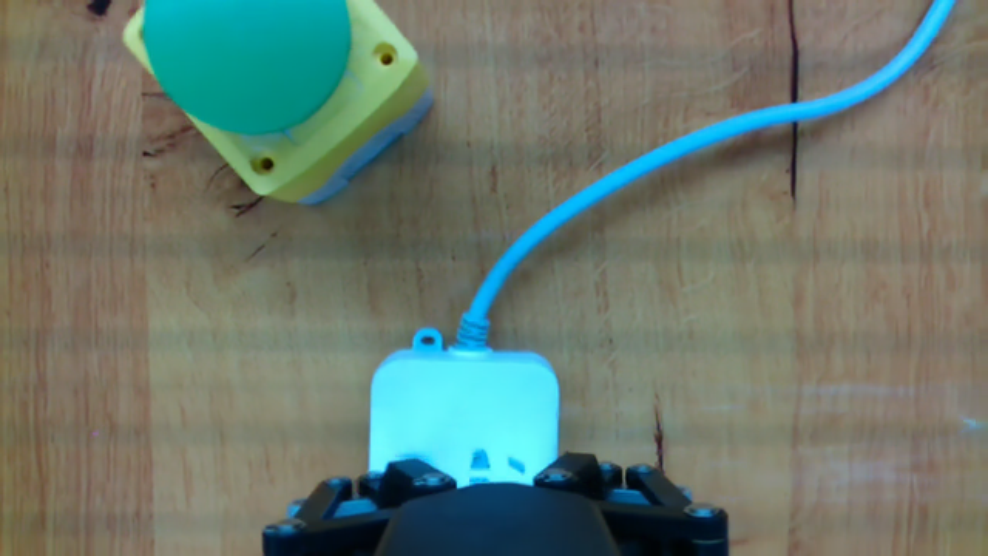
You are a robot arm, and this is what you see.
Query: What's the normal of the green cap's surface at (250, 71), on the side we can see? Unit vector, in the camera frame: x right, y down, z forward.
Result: (0.02, 0.11, -0.99)
